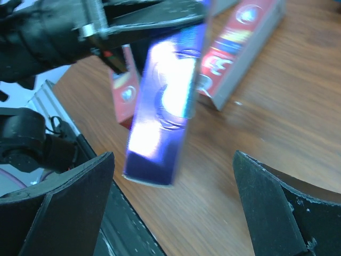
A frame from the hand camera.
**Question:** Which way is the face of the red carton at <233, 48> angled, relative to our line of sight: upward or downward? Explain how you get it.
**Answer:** Normal (right, down, forward): (-0.45, -0.37, -0.81)
Result: Upward.

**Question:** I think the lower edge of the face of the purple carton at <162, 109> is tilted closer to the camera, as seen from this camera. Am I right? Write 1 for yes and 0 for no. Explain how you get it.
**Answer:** Normal (right, down, forward): (-0.22, -0.13, -0.97)
Result: 1

